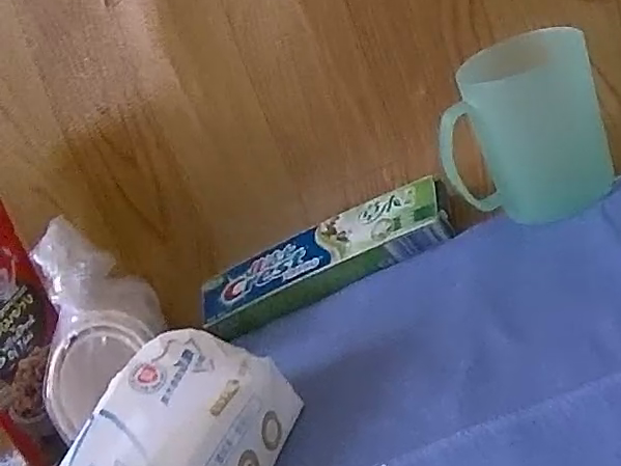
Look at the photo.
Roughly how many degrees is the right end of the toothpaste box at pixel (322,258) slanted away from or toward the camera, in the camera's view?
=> 21 degrees toward the camera
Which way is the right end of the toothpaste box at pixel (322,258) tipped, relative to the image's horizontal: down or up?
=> up
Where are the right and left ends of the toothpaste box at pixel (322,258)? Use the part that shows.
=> (446,201) and (203,322)
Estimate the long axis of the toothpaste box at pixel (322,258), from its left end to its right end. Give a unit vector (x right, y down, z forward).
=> (0.86, -0.38, -0.35)
